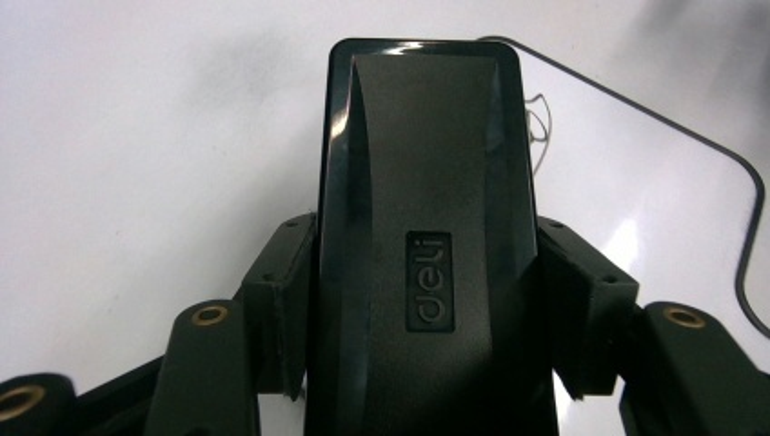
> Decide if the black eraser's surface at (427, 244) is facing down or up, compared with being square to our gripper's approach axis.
Up.
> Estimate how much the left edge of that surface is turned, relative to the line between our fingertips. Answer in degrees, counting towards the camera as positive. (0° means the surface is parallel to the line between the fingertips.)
1
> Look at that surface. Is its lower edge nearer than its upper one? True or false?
True.
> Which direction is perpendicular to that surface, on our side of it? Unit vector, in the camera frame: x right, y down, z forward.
(0.02, -0.28, -0.96)
